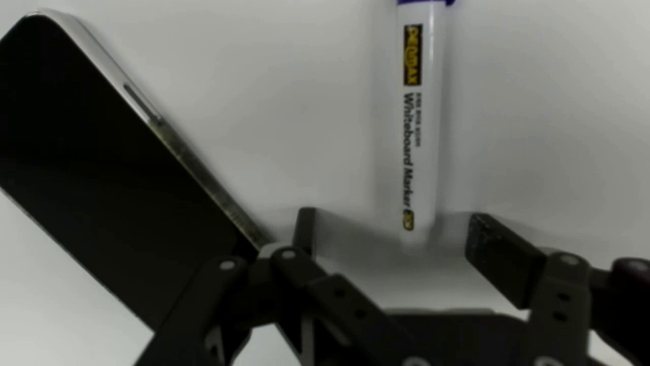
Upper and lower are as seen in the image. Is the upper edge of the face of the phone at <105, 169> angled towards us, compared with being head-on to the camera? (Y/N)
Y
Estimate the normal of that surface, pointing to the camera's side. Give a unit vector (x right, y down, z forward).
[-0.04, 0.35, -0.94]
